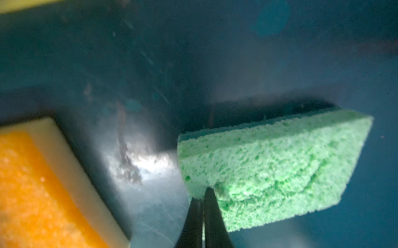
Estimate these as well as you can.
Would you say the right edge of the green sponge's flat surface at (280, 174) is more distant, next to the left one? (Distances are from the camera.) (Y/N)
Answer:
Y
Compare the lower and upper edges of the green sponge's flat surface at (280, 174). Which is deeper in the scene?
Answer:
the lower edge
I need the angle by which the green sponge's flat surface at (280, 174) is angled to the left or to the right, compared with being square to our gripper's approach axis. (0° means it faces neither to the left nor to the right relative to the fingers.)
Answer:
to the right by 8°
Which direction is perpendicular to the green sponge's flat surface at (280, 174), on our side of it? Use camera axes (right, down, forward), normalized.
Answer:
x=0.14, y=0.41, z=-0.90
